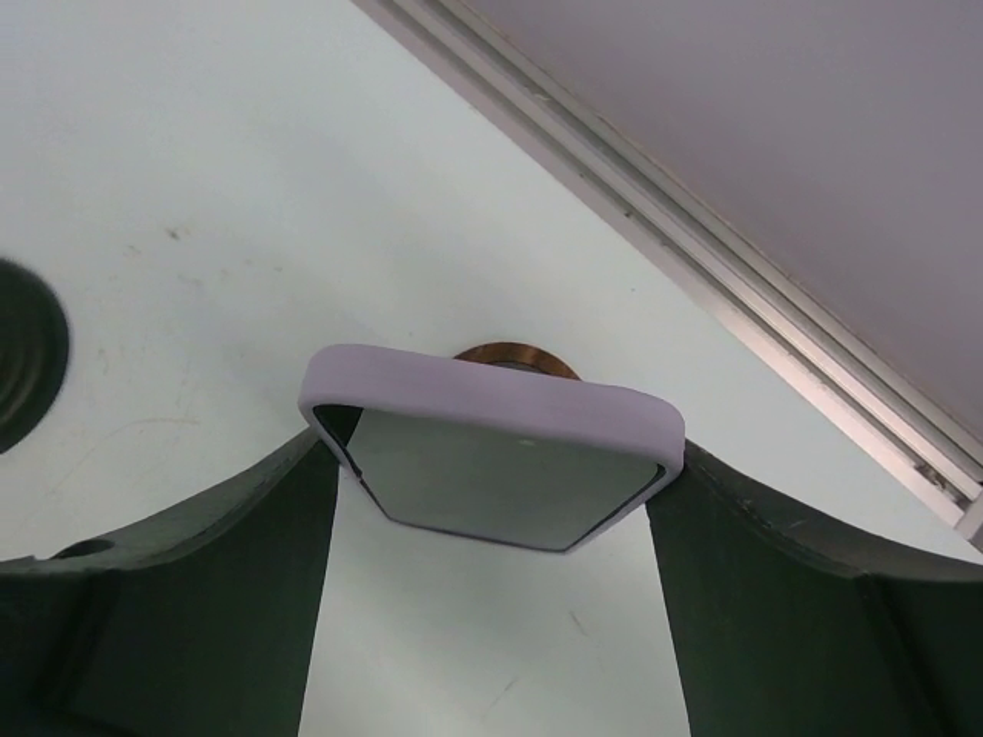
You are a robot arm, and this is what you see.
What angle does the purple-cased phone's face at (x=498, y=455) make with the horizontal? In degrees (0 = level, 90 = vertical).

80 degrees

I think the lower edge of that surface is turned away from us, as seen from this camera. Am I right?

yes

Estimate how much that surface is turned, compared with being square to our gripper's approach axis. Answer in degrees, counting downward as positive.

15

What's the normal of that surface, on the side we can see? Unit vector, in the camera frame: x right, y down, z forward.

x=-0.14, y=0.90, z=-0.41

